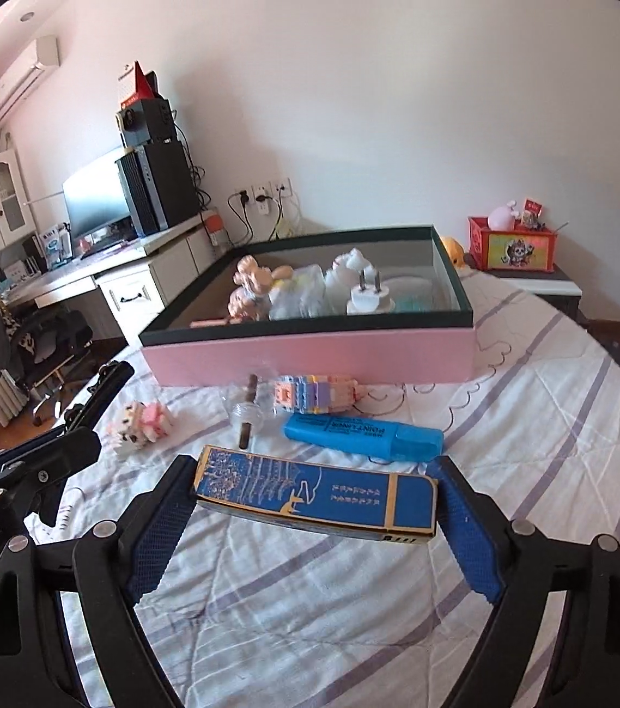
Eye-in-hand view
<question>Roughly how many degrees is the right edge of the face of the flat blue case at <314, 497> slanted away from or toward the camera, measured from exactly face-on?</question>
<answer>toward the camera by 4°</answer>
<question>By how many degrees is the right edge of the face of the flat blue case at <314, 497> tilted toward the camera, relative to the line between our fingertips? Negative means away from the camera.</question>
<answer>5</answer>
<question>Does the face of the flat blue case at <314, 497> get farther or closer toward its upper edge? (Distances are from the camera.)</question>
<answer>farther</answer>
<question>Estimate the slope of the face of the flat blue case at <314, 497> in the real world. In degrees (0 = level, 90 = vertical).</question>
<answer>14°</answer>
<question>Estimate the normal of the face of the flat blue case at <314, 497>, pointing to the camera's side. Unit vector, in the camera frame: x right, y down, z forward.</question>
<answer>(-0.08, -0.67, -0.74)</answer>
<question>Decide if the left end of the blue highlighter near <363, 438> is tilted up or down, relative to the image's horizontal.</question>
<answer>up</answer>
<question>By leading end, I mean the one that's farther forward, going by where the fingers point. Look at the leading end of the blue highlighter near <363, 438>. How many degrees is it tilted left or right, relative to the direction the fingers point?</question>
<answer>left by 61°</answer>
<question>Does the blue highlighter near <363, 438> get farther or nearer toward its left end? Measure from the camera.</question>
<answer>farther</answer>
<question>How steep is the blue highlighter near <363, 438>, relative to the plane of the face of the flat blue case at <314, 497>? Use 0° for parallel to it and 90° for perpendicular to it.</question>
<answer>14°</answer>
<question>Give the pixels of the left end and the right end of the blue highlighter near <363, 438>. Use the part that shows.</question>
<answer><284, 422> and <443, 451></answer>
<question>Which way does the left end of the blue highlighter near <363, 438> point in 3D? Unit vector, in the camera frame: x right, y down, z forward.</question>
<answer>(-0.87, -0.07, 0.48)</answer>
